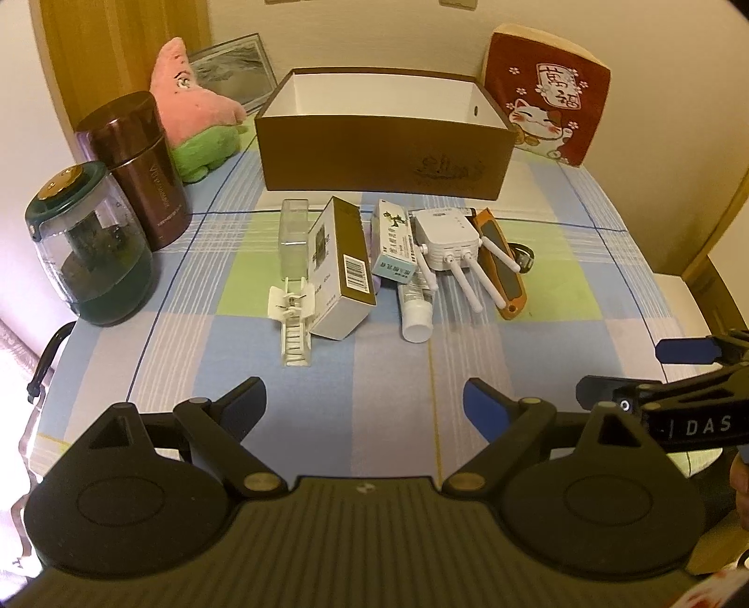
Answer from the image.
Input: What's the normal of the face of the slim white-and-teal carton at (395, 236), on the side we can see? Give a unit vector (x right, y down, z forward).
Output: x=0.36, y=-0.70, z=-0.62
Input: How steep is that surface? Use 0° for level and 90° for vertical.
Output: 22 deg.
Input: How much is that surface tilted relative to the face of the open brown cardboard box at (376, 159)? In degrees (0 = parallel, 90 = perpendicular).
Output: 77 deg.
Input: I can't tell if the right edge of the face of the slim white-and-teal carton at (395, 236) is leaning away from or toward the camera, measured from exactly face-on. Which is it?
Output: Away.
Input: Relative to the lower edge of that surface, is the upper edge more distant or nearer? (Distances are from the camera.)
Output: More distant.
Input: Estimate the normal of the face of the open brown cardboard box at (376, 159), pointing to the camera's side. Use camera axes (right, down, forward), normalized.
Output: x=-0.02, y=0.82, z=-0.57
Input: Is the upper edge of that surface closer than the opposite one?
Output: Yes.
